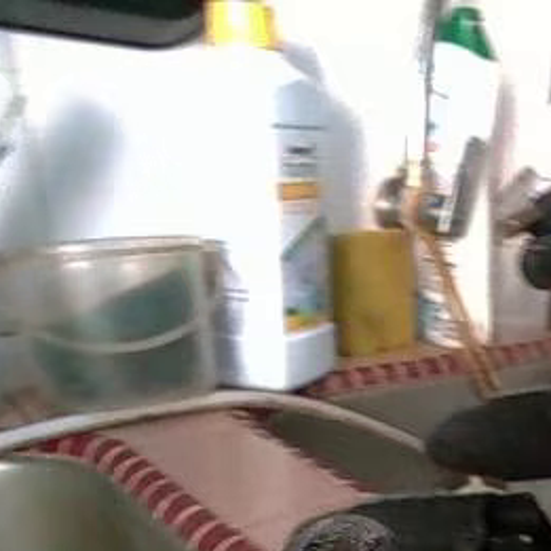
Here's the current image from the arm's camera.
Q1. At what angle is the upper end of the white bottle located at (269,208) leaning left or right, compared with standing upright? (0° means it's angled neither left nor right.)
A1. left by 3 degrees

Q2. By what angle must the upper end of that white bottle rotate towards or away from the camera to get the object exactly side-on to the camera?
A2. turn it away from the camera by 2 degrees

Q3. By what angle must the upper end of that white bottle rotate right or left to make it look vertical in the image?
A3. turn it right by 7 degrees

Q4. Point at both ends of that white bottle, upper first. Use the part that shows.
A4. (245,0) and (290,389)

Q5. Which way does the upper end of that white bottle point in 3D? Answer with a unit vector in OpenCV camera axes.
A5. (-0.08, -0.99, -0.11)

